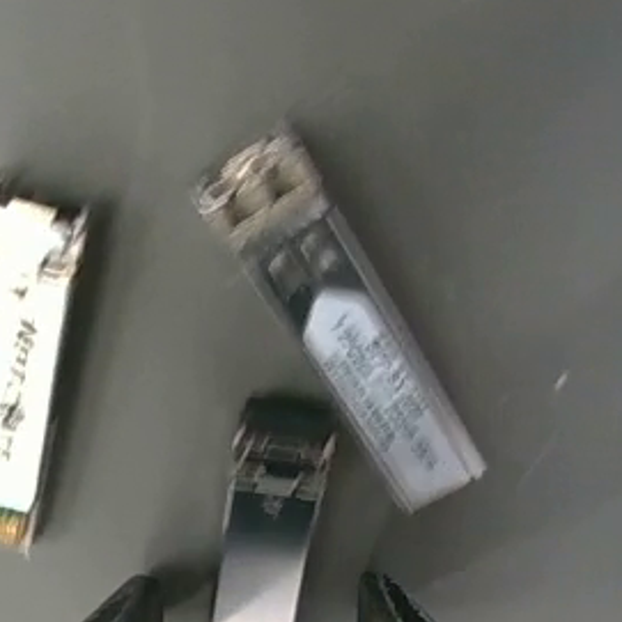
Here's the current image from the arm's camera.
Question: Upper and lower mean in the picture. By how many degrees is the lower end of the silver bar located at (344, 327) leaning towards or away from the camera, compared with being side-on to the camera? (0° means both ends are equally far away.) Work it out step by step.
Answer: Ends: lower (451, 493); upper (233, 156)
Axis, upper to lower (right, down, forward): [0.53, 0.80, 0.28]
Result: away from the camera by 19 degrees

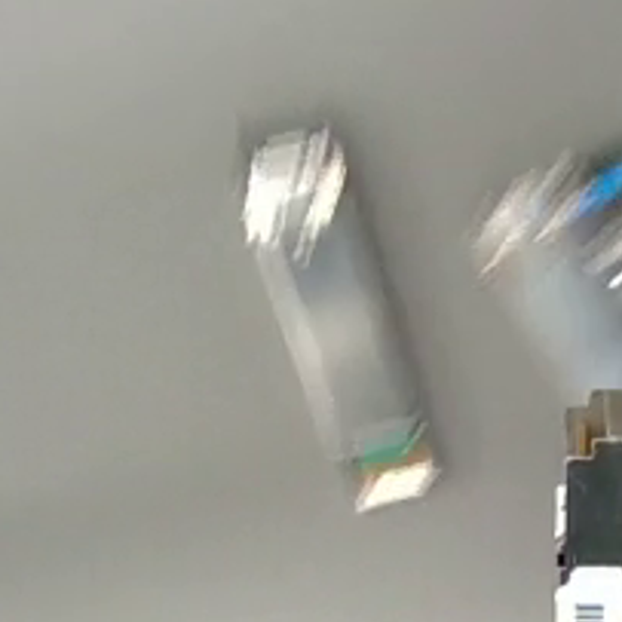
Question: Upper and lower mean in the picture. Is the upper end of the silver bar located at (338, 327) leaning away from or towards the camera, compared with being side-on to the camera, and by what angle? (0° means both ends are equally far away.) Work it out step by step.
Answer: Ends: upper (267, 139); lower (404, 500)
Axis, lower to upper (right, down, forward): [-0.34, -0.94, -0.09]
Result: towards the camera by 7 degrees

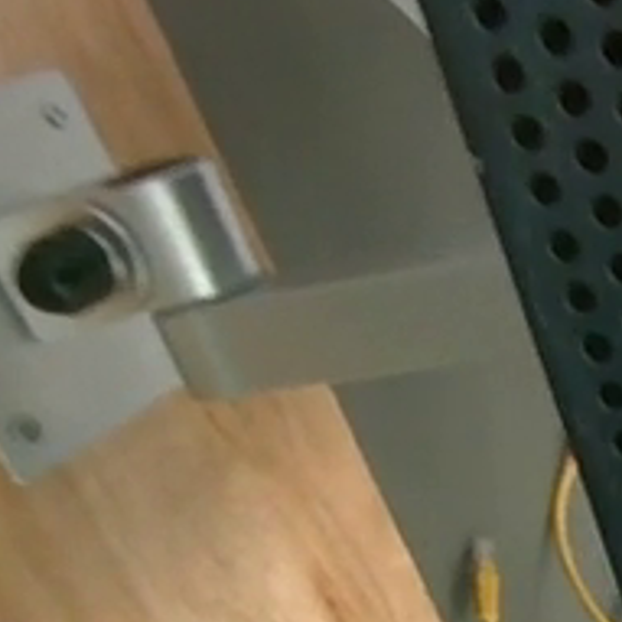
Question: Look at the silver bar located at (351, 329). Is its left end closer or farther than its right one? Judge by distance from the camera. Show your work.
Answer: Ends: left (169, 359); right (520, 300)
Axis, right to left (right, down, forward): [-0.82, 0.18, 0.54]
Result: farther

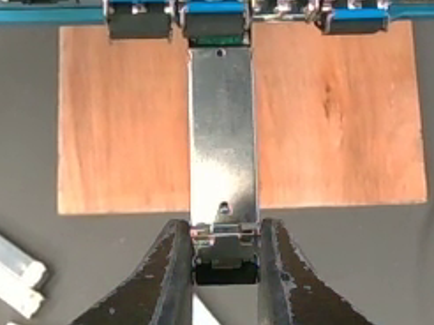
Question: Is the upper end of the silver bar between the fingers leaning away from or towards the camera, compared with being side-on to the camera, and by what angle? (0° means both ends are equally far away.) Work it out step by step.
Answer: Ends: upper (221, 47); lower (224, 267)
Axis, lower to upper (right, down, forward): [-0.01, -1.00, 0.01]
Result: away from the camera by 1 degree

